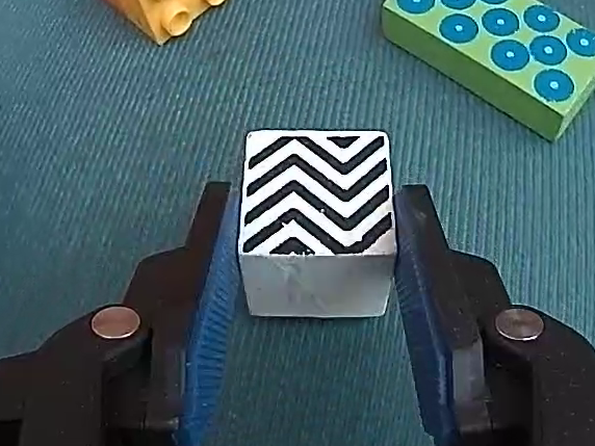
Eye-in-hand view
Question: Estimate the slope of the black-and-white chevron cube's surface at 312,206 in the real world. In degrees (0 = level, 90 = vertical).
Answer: 8°.

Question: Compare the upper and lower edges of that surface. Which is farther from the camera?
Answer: Upper.

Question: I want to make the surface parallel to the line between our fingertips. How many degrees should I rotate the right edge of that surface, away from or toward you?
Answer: Turn it 1° away from me.

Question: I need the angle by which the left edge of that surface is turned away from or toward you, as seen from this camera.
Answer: 1° away.

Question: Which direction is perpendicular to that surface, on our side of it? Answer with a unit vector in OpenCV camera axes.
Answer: x=-0.03, y=-0.49, z=-0.87

